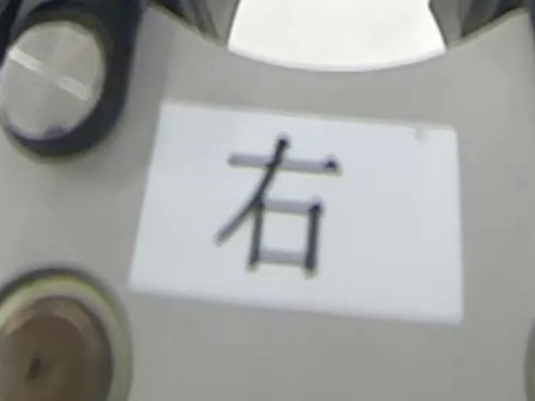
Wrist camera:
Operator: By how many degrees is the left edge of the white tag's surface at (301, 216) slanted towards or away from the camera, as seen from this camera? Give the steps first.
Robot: Normal (right, down, forward): [-0.03, -0.19, -0.98]
Result: 0 deg.
